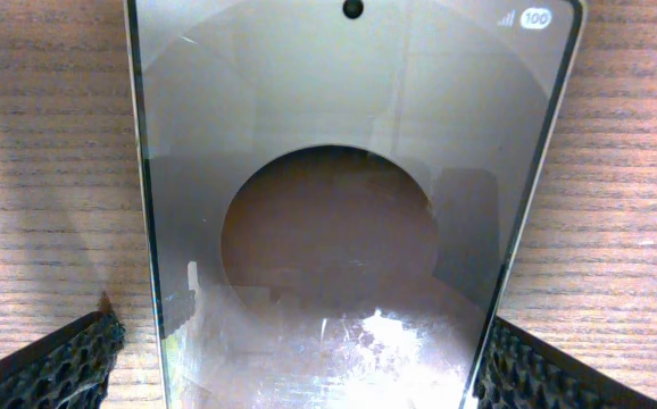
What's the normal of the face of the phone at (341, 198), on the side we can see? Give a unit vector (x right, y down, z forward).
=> [0.08, 0.36, -0.93]
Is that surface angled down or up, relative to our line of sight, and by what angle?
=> 20 degrees down.
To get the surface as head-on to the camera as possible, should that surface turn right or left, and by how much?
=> Turn it 7 degrees left.
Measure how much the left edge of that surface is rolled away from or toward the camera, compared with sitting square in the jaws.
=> 0 degrees.
